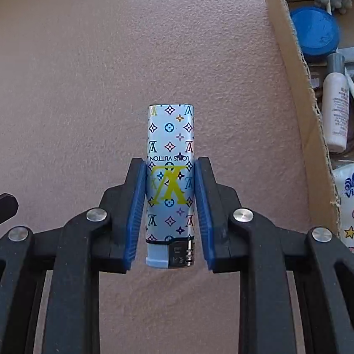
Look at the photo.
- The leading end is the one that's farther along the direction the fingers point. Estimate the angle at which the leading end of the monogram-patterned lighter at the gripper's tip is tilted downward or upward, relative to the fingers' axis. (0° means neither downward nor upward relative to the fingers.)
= 58 degrees up.
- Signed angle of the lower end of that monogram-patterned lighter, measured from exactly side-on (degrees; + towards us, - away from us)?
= -3
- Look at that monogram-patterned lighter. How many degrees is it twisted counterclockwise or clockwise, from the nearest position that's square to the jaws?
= 1 degree CCW.
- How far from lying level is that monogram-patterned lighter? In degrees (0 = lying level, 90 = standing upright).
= 11 degrees.
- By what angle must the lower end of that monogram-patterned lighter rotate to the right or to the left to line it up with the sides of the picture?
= Turn it 1 degree left.
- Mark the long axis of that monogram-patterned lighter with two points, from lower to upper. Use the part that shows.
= (170, 268) and (168, 104)
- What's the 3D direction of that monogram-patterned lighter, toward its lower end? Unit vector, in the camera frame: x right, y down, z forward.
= (0.02, 1.00, 0.01)
